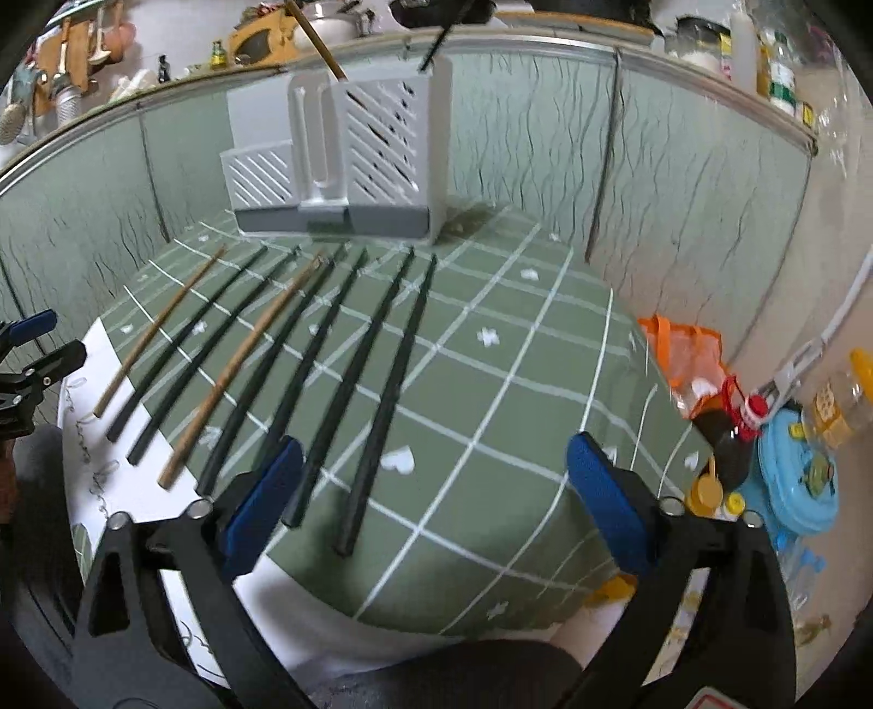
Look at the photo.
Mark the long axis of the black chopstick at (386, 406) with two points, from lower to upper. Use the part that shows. (341, 556) and (436, 255)
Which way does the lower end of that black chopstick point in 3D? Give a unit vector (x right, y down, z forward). x=-0.15, y=0.68, z=-0.71
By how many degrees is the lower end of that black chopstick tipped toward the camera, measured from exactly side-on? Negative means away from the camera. 45
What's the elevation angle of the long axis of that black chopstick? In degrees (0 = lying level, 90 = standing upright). 0°
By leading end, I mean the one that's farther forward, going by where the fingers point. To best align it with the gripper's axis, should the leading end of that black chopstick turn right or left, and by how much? turn it left by 10°
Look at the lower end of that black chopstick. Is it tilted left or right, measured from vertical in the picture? left
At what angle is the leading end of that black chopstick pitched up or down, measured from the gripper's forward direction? up by 28°
